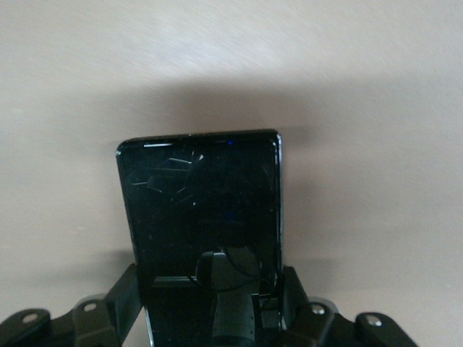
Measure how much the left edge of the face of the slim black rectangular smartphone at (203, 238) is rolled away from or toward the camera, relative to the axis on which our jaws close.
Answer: 3° away
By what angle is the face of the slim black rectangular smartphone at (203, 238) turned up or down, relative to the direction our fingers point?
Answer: 8° down
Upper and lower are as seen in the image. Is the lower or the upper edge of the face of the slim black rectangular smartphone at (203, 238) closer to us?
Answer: upper
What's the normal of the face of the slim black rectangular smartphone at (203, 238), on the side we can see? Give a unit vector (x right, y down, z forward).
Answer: (-0.06, 0.25, -0.97)
